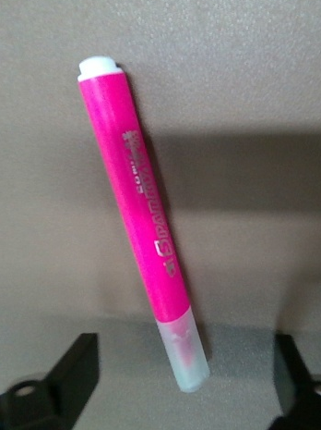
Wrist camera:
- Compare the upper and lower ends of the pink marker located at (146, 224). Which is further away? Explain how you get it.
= Ends: upper (96, 56); lower (197, 390)
Axis, lower to upper (right, down, forward): x=-0.26, y=-0.92, z=-0.30
Result: Lower.
